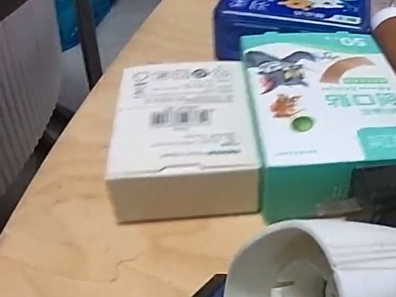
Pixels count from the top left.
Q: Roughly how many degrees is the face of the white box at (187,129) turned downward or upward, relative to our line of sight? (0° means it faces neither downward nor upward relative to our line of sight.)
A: up by 51 degrees
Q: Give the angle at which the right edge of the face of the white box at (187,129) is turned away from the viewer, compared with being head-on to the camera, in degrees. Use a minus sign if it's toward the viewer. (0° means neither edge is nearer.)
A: -7
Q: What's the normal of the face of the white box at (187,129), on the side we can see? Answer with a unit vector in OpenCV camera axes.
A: (-0.06, -0.75, -0.66)
